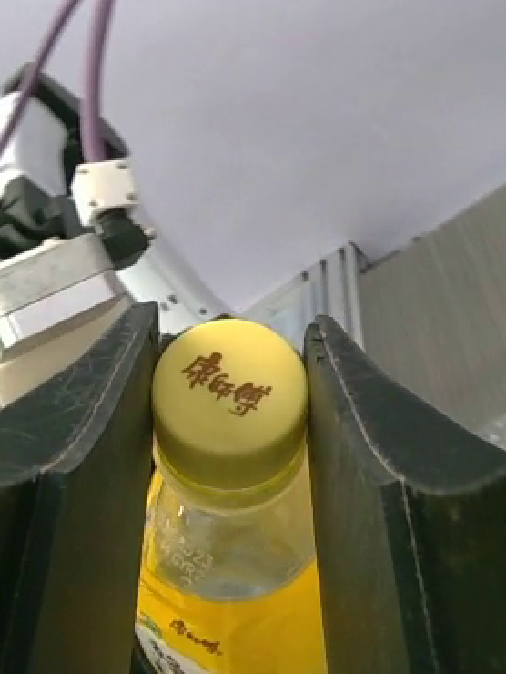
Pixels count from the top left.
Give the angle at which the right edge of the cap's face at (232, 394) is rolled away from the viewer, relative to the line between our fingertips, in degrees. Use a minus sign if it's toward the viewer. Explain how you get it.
Normal (right, down, forward): (0.03, -0.46, -0.89)
Line between the fingertips: (1.00, 0.01, 0.01)
Result: 1
